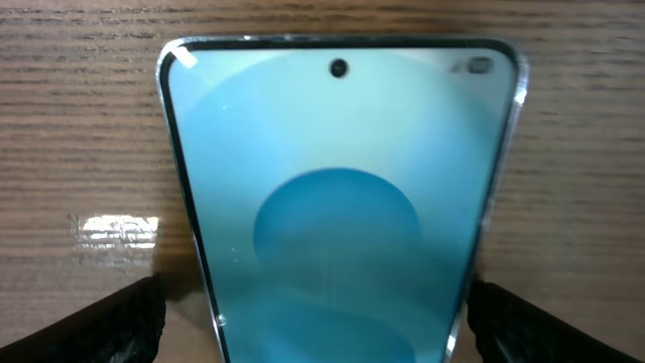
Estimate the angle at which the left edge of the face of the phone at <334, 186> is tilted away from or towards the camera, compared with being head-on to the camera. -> towards by 2°
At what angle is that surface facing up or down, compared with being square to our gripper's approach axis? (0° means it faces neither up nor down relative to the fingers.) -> down by 1°
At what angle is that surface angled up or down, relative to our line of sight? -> down by 27°
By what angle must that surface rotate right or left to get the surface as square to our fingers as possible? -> 0°
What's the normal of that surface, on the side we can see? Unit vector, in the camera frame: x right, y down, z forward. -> (-0.01, 0.45, -0.90)
